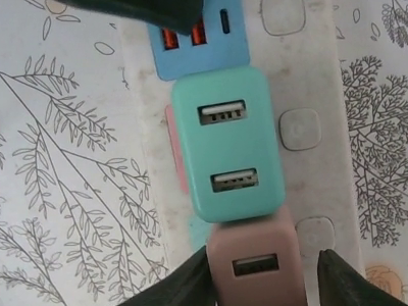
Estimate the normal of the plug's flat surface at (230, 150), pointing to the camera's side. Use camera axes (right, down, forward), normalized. [-0.08, 0.07, -0.99]
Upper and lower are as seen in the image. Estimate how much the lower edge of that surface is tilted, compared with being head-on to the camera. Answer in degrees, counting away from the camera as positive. 4
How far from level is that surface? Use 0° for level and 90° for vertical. 2°.
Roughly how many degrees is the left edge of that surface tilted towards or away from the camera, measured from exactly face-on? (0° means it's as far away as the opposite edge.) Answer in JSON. {"direction": "away", "degrees": 1}
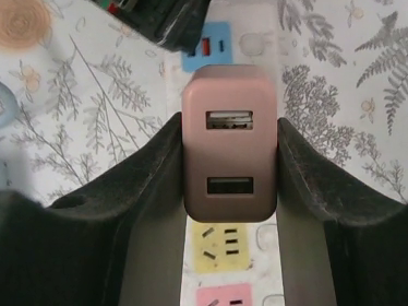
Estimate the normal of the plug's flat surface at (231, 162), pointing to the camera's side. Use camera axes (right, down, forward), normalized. [-0.03, 0.27, -0.96]
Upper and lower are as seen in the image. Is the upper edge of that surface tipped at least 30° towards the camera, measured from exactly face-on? No.
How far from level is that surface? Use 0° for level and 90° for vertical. 17°.
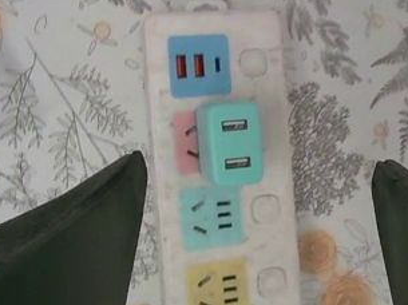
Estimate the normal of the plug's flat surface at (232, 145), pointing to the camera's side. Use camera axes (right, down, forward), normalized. [0.15, 0.07, -0.99]
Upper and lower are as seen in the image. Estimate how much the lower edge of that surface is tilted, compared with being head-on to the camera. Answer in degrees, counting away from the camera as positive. 3
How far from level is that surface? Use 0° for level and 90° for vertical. 1°.
